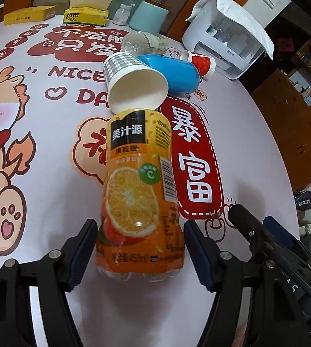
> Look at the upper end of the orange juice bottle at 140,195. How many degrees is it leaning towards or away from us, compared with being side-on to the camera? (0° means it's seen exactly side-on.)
Away by 26 degrees
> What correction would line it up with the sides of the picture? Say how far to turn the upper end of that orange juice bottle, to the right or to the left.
Turn it right by 1 degree
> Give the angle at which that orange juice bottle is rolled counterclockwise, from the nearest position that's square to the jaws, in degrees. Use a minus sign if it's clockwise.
0
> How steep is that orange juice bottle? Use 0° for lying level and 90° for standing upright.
2 degrees
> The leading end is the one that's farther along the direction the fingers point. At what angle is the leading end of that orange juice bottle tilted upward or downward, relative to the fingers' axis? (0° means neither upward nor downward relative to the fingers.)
Up by 50 degrees
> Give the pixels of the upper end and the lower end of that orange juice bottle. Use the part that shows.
139,109 and 141,281
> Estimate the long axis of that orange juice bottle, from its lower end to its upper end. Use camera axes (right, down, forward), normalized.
[-0.05, -0.89, 0.45]
